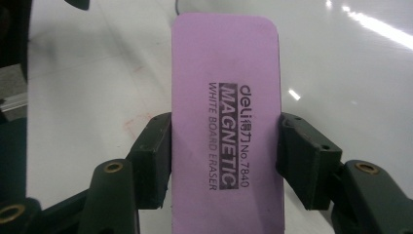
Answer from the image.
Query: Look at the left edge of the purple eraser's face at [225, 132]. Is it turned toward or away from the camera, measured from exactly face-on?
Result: toward the camera
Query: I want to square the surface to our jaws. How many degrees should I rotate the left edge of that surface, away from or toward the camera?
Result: turn it 5° away from the camera
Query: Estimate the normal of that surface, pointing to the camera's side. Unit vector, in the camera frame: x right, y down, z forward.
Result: x=0.10, y=-0.06, z=-0.99
